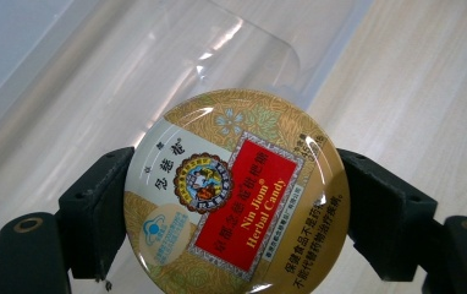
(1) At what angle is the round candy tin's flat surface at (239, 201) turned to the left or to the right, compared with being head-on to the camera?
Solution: to the right by 6 degrees
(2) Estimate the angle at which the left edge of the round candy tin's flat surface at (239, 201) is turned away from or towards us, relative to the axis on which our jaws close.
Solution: away from us by 1 degree
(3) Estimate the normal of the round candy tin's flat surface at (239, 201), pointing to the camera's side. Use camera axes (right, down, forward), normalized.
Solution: x=0.08, y=-0.05, z=-1.00
